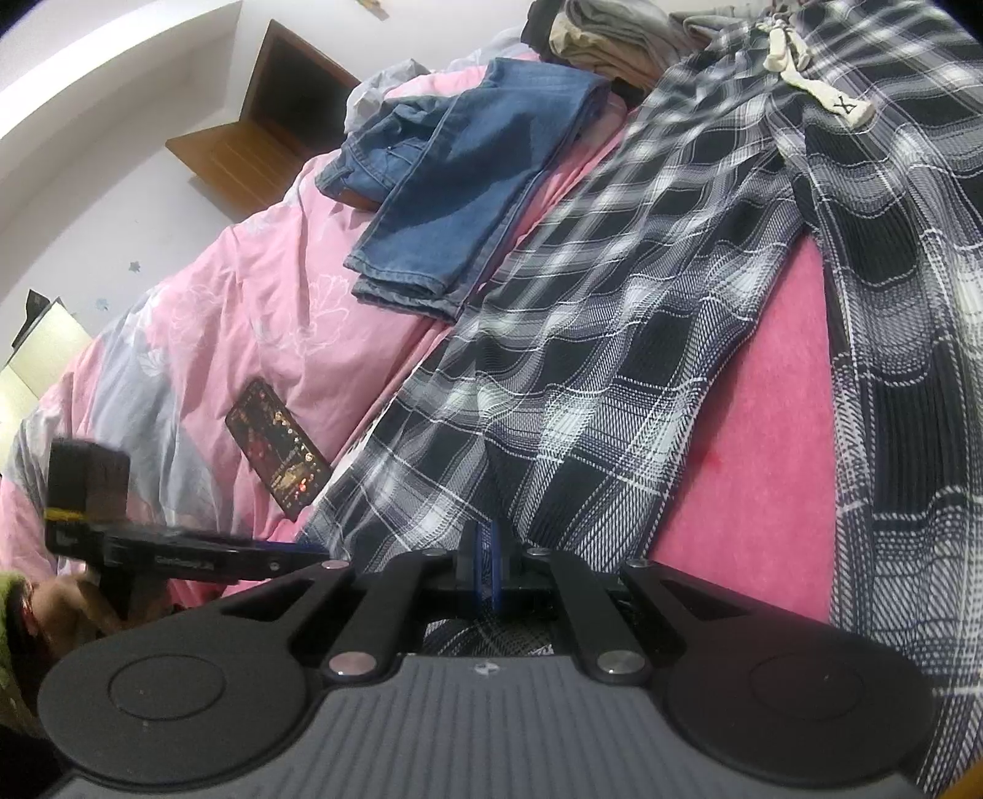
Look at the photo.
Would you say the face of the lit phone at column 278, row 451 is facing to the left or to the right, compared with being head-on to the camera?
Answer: Left
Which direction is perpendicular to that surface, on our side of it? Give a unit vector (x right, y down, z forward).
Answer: [-0.20, -0.19, -0.96]
